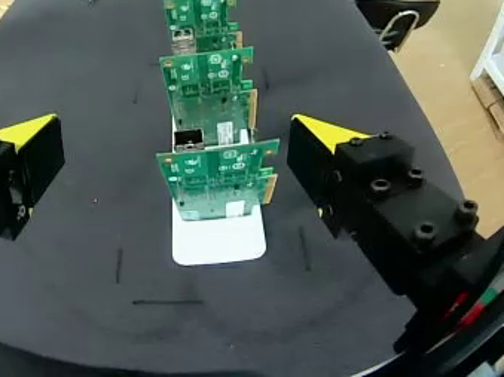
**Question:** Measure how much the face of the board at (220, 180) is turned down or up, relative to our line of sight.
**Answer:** 64° down

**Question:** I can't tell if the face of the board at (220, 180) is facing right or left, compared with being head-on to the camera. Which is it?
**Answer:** right

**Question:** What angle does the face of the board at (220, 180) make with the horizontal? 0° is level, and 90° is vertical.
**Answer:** 89°

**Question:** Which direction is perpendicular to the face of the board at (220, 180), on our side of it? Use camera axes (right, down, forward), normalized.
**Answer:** (0.17, 0.90, -0.40)

